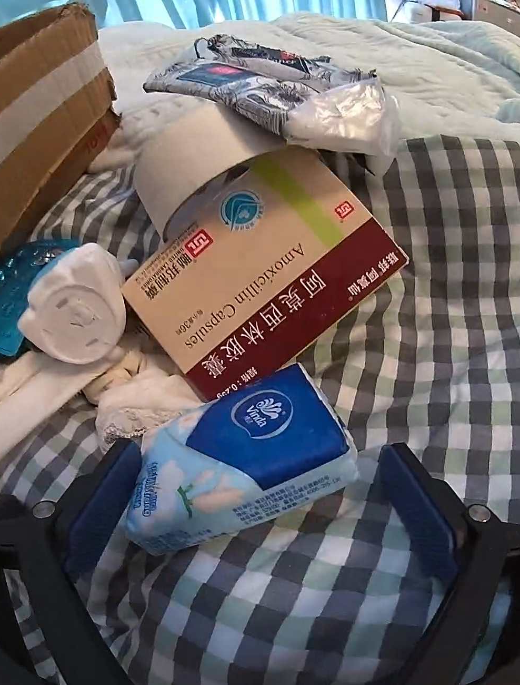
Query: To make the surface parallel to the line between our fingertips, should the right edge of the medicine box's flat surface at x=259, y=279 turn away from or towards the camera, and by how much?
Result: turn it 7° away from the camera
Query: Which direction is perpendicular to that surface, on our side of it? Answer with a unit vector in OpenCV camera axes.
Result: [-0.13, 0.09, -0.99]
